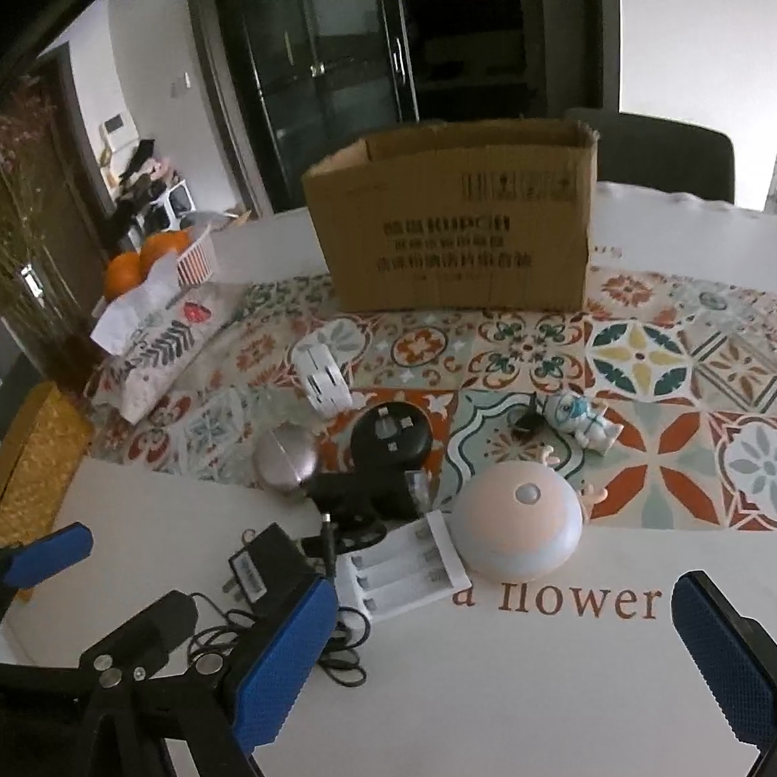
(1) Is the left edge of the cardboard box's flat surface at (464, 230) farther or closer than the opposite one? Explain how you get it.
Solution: Normal (right, down, forward): (-0.28, 0.74, -0.62)
Result: Farther.
